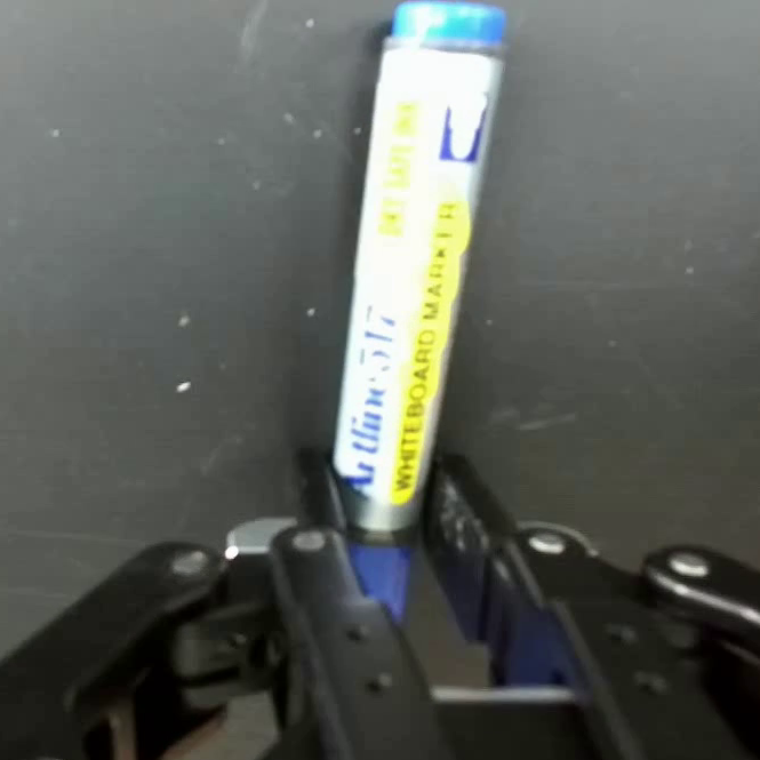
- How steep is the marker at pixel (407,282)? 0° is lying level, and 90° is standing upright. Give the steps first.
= Ends: upper (444,1); lower (374,533)
Axis, lower to upper (right, down, forward): x=0.11, y=-0.94, z=-0.33
Up: x=0.22, y=0.33, z=-0.92
Result: 1°
